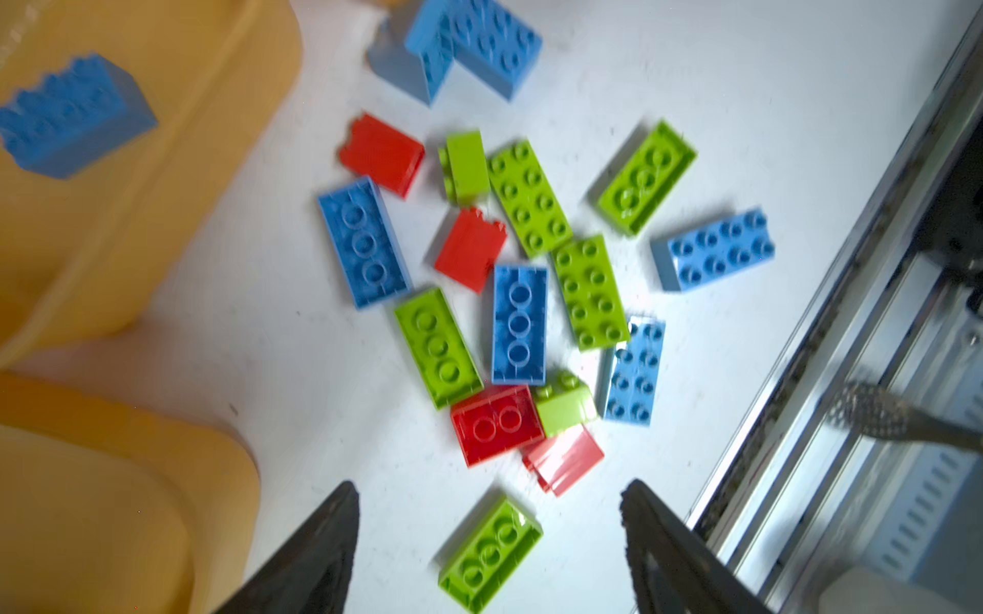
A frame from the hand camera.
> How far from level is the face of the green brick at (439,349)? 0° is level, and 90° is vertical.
2°
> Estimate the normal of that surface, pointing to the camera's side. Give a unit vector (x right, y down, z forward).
x=0.05, y=0.07, z=-1.00
